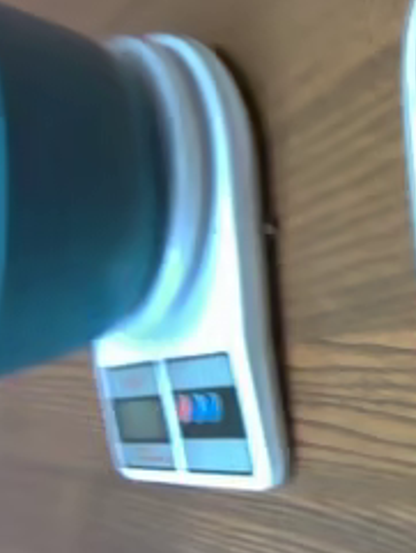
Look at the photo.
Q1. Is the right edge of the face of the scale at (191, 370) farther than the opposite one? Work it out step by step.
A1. Normal (right, down, forward): x=-0.87, y=0.15, z=-0.46
Result: No

